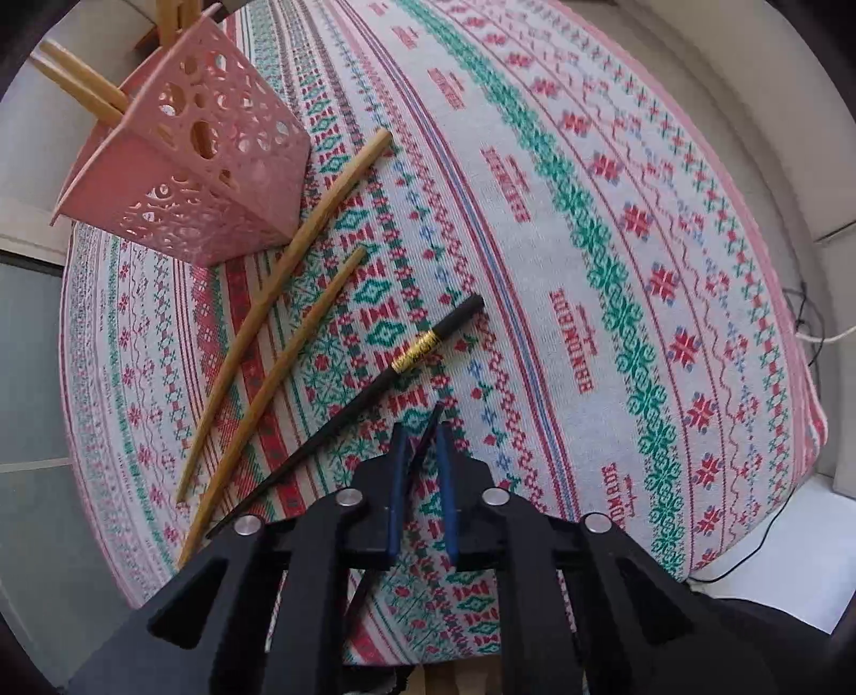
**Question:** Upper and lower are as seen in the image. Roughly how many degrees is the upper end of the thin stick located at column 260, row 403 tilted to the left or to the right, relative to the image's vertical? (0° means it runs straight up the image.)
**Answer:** to the right by 30 deg

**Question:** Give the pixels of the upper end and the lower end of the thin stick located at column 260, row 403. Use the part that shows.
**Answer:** column 364, row 247 and column 181, row 568

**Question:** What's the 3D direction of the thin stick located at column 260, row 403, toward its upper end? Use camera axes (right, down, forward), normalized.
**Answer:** [0.59, -0.80, -0.03]

